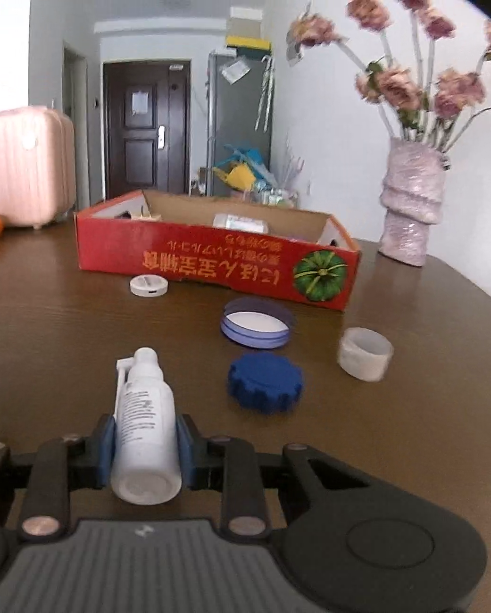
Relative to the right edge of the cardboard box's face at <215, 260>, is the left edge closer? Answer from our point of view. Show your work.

Normal (right, down, forward): (-0.10, 0.44, -0.89)
Result: No.

